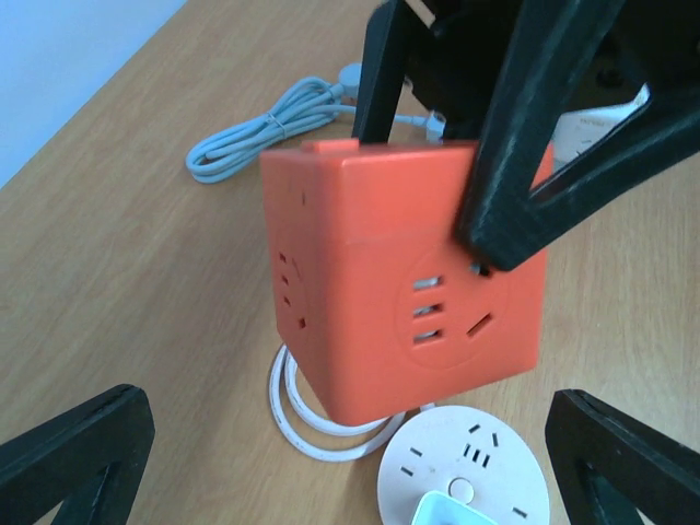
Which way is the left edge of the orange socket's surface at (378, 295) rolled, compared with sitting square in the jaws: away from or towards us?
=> towards
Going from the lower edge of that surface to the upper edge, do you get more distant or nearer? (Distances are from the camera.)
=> nearer
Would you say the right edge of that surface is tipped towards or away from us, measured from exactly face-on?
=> away
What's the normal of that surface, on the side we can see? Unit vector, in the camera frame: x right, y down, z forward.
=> x=0.36, y=0.27, z=-0.89
